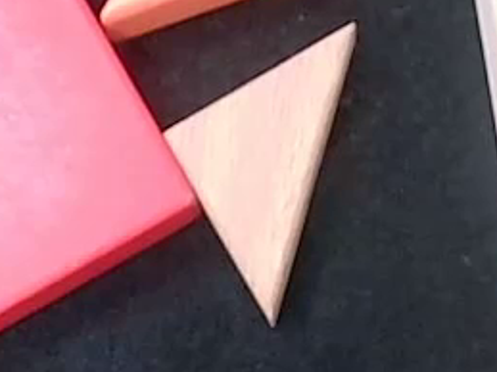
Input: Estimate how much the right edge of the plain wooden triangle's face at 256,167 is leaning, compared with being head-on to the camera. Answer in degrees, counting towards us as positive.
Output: 4
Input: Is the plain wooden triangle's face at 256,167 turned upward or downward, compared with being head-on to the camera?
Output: up
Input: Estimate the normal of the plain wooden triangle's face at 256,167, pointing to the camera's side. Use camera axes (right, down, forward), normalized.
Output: [-0.08, -0.29, -0.95]
